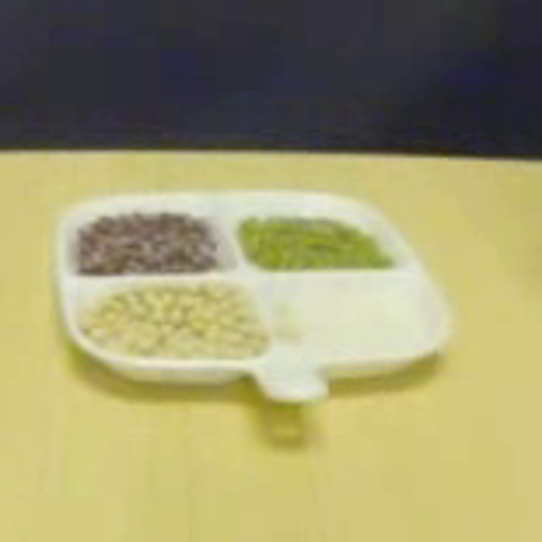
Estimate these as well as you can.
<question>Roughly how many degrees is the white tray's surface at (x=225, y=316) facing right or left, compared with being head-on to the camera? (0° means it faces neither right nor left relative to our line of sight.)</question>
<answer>right by 5°</answer>
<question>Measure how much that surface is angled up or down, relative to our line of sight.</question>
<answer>up by 58°</answer>
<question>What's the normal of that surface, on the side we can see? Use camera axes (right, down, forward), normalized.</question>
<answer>x=0.07, y=-0.87, z=-0.48</answer>
